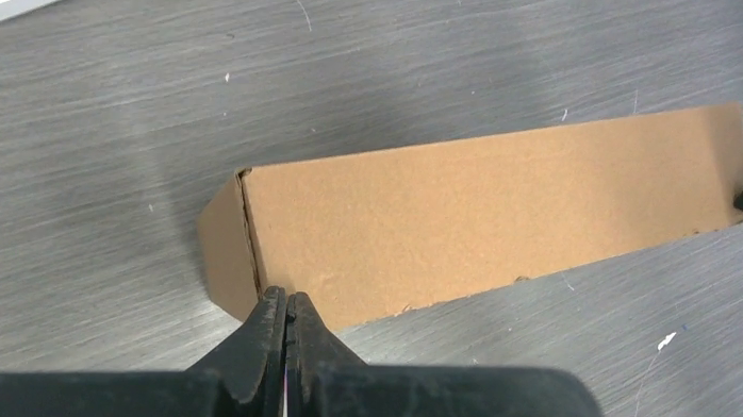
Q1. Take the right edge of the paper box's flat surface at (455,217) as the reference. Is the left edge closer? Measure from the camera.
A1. yes

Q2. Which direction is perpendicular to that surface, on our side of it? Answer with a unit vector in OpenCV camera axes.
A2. x=0.45, y=-0.17, z=-0.88

